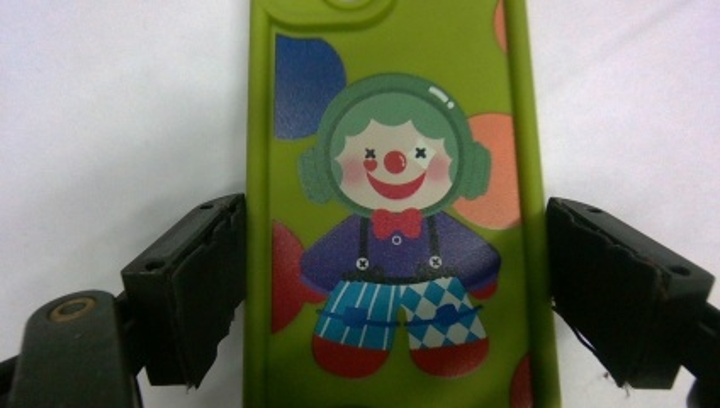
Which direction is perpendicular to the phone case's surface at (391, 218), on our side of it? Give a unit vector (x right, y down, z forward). [-0.03, -0.12, -0.99]
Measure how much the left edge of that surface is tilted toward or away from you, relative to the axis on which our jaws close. 2° away from me
